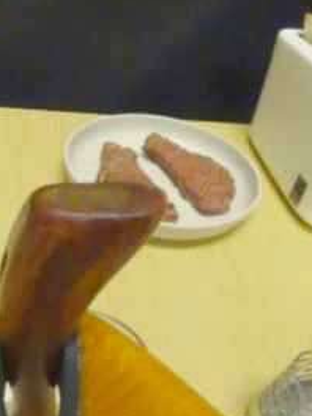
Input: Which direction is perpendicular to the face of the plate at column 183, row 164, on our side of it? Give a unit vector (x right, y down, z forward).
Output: [0.18, -0.71, -0.68]
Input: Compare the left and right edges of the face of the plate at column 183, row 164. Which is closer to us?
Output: The left edge
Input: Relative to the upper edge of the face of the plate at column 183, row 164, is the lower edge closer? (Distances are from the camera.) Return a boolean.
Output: True
